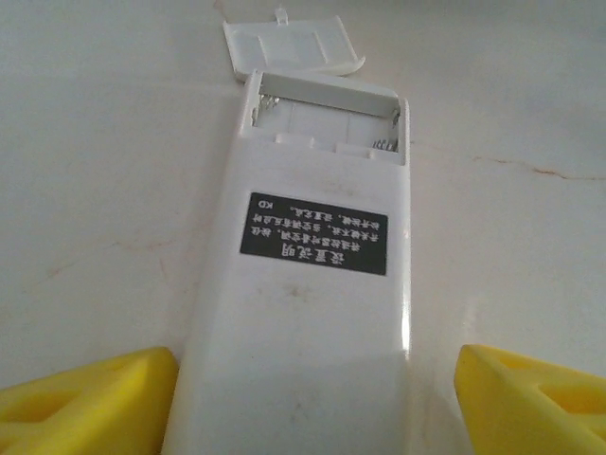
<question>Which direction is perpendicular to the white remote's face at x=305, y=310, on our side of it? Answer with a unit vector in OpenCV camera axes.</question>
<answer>[0.12, -0.35, -0.93]</answer>
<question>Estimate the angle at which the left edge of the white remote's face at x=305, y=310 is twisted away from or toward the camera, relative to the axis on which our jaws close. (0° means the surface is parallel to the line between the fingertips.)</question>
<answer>toward the camera by 8 degrees</answer>
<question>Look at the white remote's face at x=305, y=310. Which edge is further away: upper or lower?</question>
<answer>the upper edge</answer>
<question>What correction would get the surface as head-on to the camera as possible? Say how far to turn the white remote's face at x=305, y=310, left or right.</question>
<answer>turn it left by 8 degrees</answer>
